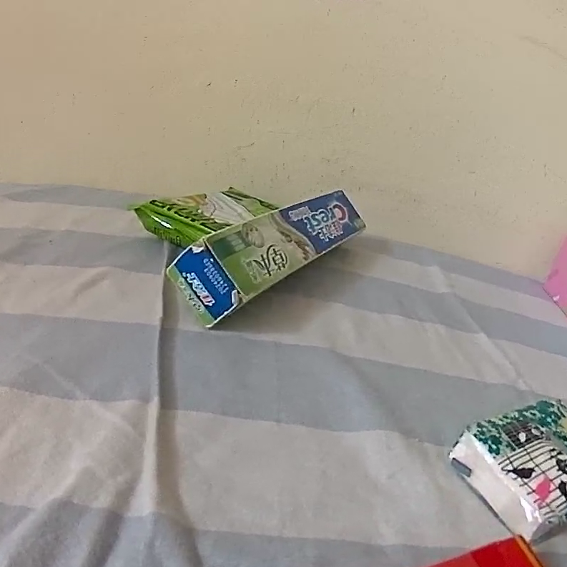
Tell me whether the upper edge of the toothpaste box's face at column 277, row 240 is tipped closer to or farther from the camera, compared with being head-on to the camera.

Farther

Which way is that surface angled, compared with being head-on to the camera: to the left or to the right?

Right

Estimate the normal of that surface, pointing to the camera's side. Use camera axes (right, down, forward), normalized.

(0.71, -0.50, -0.50)

